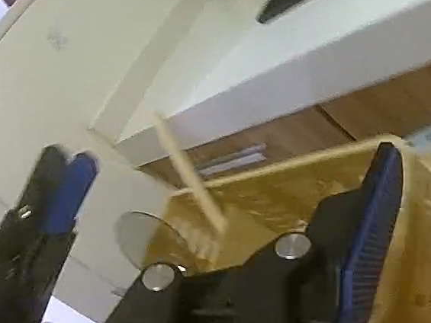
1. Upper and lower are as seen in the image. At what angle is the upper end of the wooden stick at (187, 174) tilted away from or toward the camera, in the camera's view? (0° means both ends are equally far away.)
toward by 7 degrees
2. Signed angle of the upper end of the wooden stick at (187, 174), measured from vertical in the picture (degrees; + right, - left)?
-32
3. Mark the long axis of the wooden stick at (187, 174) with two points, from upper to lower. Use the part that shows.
(153, 114) and (226, 231)
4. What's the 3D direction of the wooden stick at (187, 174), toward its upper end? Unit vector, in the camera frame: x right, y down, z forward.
(-0.53, -0.84, -0.13)
